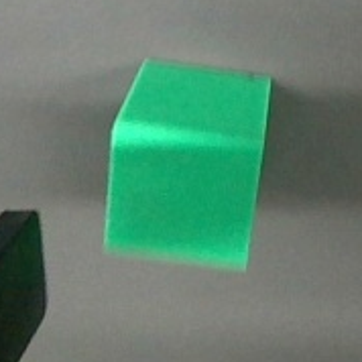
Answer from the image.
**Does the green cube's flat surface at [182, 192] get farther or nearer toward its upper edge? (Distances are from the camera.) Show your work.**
Normal (right, down, forward): x=-0.15, y=0.52, z=-0.84
Result: nearer

